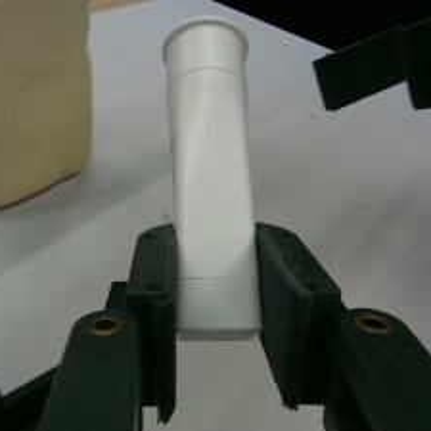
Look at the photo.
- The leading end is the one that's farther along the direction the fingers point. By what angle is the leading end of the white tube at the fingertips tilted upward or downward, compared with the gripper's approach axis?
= upward by 52°
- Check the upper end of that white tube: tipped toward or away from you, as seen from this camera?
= away from me
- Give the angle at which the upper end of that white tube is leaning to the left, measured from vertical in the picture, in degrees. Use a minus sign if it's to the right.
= 4
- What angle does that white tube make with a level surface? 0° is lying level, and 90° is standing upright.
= 24°
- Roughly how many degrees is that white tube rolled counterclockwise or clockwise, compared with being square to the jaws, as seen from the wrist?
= counterclockwise by 3°
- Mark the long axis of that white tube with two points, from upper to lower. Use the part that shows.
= 199,18 and 221,339
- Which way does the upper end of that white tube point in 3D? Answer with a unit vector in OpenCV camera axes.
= [-0.07, -0.93, 0.37]
